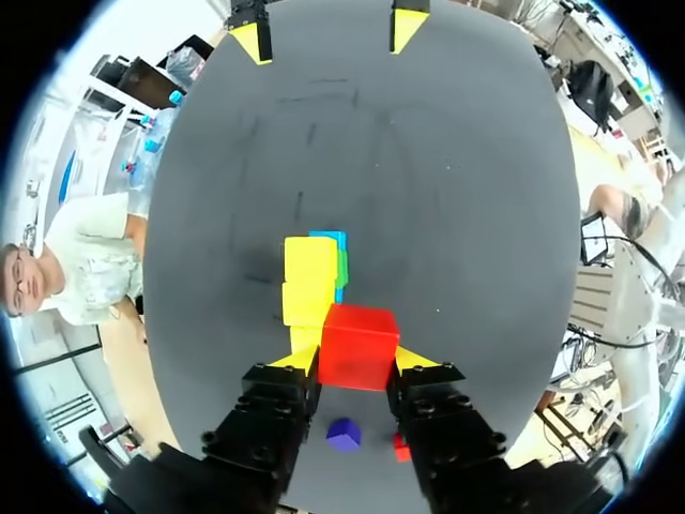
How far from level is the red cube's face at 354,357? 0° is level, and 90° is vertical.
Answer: 5 degrees.
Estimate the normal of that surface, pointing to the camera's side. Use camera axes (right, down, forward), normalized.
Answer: x=-0.09, y=0.07, z=-0.99
